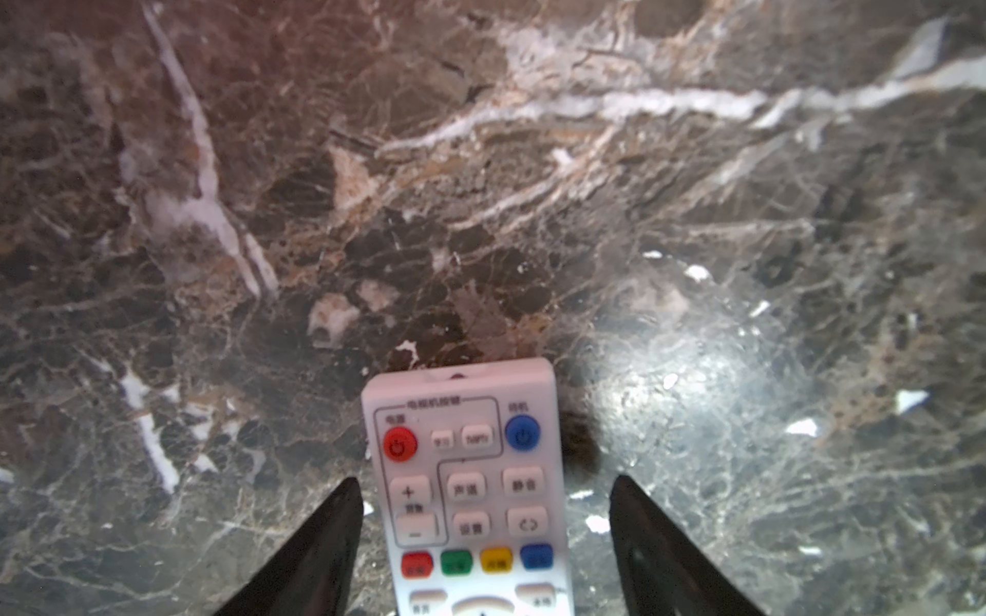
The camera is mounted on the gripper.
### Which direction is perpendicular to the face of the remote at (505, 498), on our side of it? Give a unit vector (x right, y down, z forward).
(-0.01, 0.19, -0.98)

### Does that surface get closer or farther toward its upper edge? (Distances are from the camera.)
closer

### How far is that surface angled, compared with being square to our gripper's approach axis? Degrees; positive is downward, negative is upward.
-18

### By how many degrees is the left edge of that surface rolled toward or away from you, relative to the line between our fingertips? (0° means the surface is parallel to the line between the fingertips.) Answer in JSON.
{"direction": "away", "degrees": 3}

